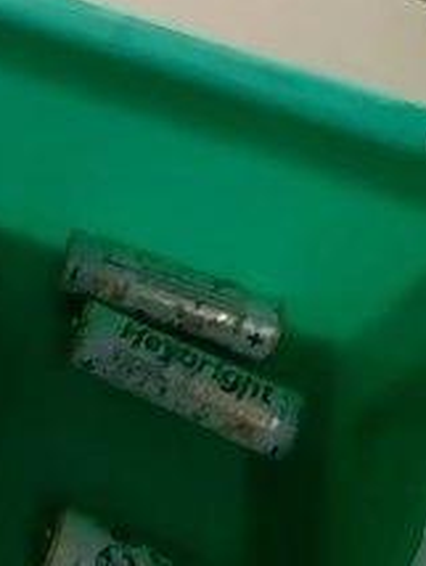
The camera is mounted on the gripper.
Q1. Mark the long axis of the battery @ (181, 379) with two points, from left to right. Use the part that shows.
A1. (74, 330) and (296, 431)

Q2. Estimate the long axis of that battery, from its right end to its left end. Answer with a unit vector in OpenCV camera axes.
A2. x=-0.93, y=-0.36, z=-0.11

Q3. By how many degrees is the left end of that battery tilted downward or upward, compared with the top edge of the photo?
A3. 24 deg upward.

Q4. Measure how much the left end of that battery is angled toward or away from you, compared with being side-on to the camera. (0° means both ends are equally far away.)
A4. 6 deg toward me.

